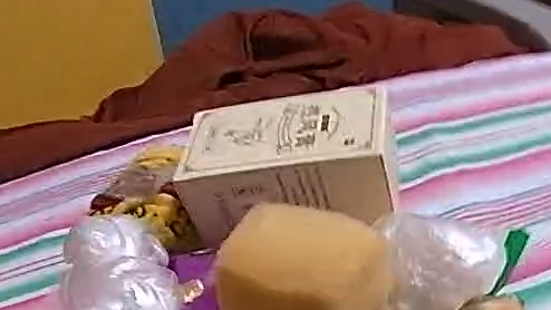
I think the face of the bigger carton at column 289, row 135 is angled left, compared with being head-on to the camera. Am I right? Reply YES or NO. YES
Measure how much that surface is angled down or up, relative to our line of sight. Up by 51°
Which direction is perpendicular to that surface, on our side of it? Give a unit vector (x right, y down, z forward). (-0.27, -0.73, -0.63)
